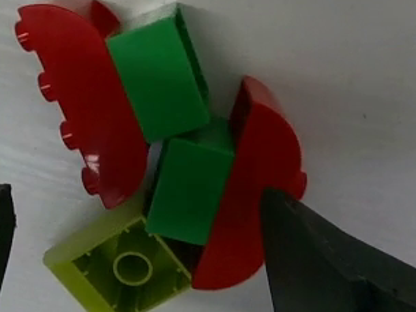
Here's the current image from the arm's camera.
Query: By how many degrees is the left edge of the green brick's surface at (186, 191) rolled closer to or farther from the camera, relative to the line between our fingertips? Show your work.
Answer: Normal (right, down, forward): [0.03, 0.38, -0.92]
Line between the fingertips: [1.00, 0.00, 0.09]
Result: Farther by 3°
